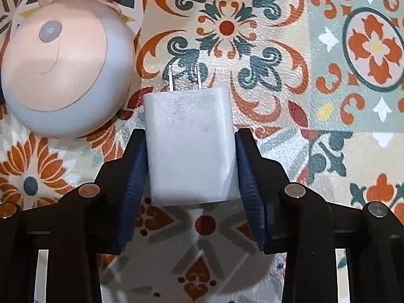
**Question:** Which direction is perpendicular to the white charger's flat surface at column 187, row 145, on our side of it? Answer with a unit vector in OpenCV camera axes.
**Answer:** [0.01, -0.01, -1.00]

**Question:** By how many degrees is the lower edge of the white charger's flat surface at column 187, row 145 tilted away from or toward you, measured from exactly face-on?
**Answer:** Toward me by 2°

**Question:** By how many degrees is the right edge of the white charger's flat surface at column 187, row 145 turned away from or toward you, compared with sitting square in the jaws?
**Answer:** Toward me by 2°

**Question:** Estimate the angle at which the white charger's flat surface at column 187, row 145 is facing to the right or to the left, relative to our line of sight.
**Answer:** To the left by 2°

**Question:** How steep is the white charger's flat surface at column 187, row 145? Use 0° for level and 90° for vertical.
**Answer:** 3°

